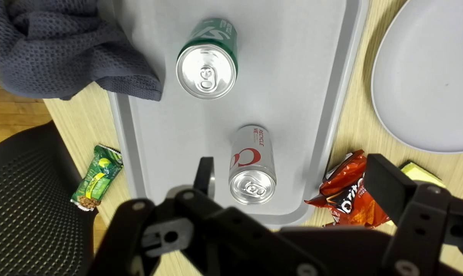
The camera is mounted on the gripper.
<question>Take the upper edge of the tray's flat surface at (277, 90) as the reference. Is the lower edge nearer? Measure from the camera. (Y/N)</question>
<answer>N</answer>
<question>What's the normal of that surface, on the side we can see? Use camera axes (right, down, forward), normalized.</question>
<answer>[-0.05, 0.54, -0.84]</answer>
